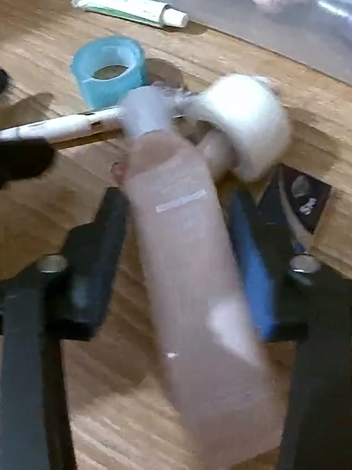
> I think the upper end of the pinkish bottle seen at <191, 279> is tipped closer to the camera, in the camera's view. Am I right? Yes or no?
no
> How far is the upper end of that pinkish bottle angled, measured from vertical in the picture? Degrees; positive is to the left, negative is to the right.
16
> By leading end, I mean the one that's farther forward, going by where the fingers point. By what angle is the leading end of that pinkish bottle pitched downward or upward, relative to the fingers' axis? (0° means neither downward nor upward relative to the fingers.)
up by 35°
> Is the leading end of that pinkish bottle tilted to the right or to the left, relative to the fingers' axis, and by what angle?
left by 17°
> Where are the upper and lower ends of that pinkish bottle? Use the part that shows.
<139, 89> and <248, 461>
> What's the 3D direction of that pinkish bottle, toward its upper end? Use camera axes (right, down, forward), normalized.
(-0.25, -0.91, 0.34)
